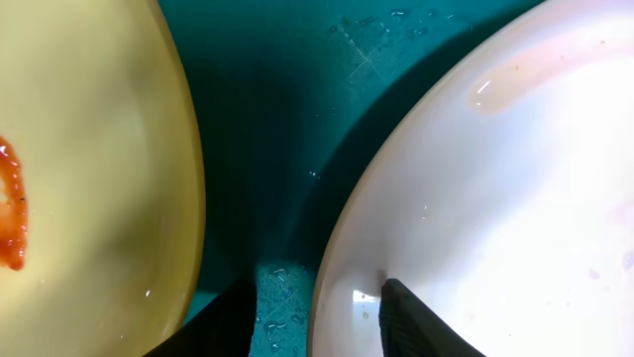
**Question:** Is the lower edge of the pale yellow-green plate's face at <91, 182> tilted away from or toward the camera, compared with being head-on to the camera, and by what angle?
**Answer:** away by 17 degrees

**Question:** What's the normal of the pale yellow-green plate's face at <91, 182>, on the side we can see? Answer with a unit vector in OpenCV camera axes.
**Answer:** x=0.09, y=0.25, z=-0.96

